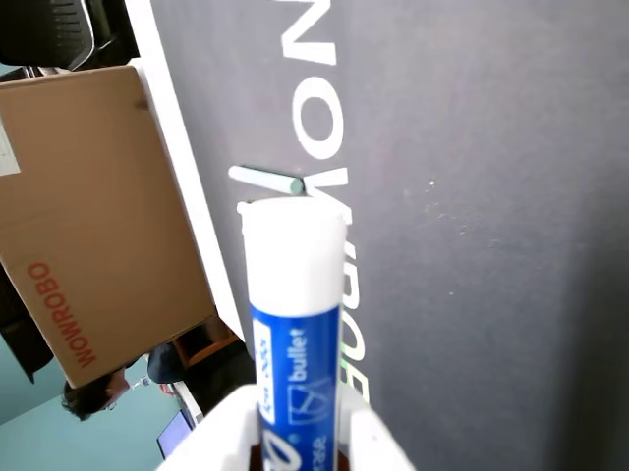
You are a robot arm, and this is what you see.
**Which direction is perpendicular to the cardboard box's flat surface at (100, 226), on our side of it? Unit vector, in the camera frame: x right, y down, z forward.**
x=0.65, y=0.24, z=-0.72

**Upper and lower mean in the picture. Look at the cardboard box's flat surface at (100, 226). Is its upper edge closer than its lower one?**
Yes

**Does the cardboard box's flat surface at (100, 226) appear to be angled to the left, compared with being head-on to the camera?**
No

